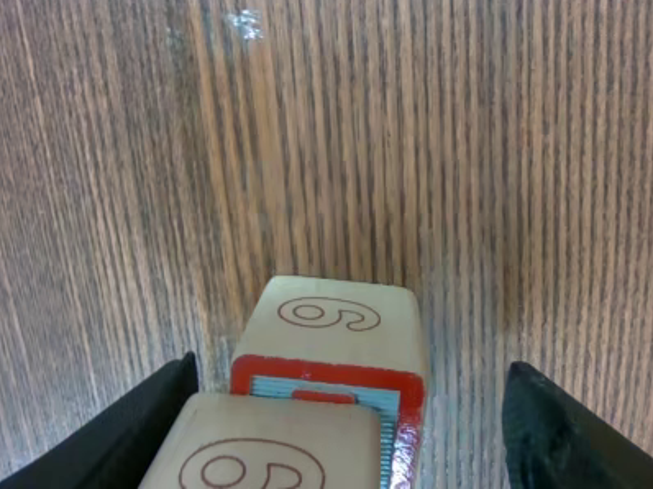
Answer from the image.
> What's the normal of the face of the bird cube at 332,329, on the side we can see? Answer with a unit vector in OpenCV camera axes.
[0.06, -0.92, -0.39]
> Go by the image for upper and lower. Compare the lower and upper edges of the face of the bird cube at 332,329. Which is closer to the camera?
The lower edge.
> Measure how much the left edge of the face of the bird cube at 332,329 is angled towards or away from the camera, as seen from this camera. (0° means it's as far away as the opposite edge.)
7 degrees towards the camera.
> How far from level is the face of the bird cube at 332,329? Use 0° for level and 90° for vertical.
88 degrees.
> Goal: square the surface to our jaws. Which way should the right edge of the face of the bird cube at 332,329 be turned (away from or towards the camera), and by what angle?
Turn it 4 degrees towards the camera.
